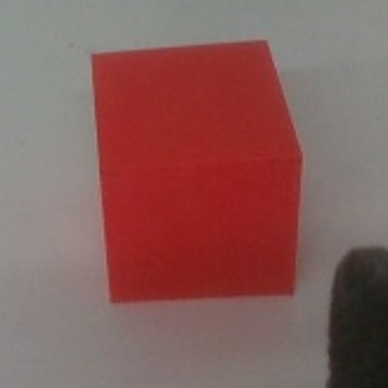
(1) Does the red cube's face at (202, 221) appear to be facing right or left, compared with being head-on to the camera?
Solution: Right.
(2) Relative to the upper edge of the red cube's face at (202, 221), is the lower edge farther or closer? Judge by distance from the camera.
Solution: Farther.
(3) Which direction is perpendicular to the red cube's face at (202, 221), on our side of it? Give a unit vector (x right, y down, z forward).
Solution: [0.12, 0.70, -0.71]
